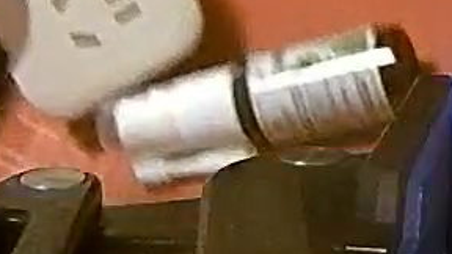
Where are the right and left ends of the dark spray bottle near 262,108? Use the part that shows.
422,62 and 102,150
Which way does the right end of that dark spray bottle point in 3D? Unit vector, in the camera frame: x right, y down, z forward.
x=0.89, y=-0.25, z=-0.39
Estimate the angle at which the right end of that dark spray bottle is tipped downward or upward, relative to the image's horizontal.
15° up
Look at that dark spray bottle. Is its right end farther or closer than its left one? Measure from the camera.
closer
